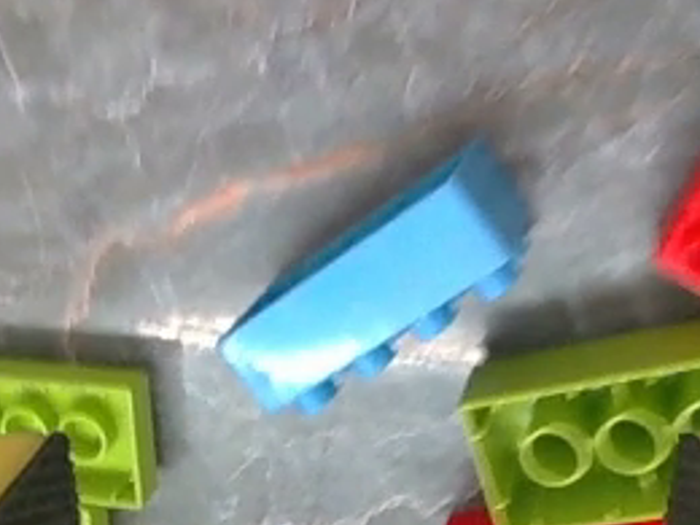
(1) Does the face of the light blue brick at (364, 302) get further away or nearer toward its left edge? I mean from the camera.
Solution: Further away.
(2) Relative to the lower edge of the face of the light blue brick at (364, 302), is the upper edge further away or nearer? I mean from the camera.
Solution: Nearer.
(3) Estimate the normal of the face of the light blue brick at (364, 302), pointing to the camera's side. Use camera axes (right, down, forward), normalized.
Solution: (-0.28, 0.33, -0.90)
